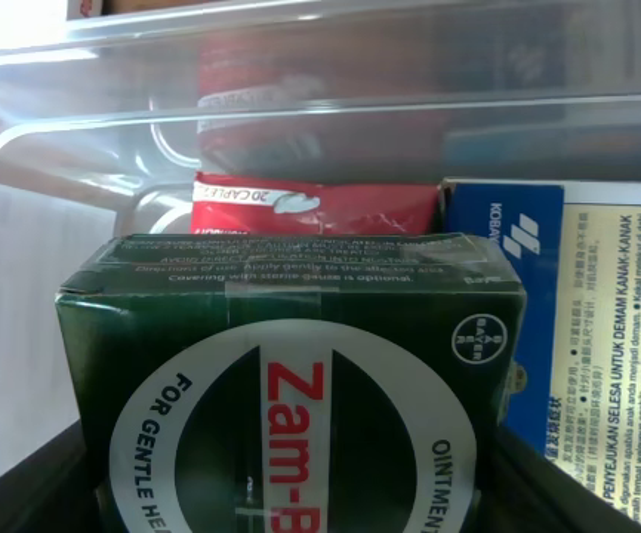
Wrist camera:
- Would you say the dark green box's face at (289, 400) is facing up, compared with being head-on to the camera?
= nope
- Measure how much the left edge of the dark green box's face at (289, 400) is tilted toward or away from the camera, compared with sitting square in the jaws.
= toward the camera by 1°
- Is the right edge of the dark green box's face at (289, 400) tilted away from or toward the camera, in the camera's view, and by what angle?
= 0°
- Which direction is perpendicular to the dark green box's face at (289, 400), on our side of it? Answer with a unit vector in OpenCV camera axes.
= (0.05, 0.34, -0.94)
